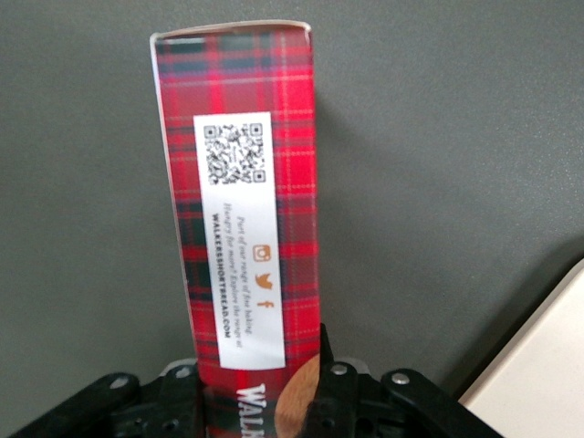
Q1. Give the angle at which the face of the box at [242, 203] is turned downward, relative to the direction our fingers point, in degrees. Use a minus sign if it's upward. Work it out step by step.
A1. Normal (right, down, forward): [-0.03, 0.24, -0.97]
Fingers: [0.00, -0.15, 0.99]
Result: 5

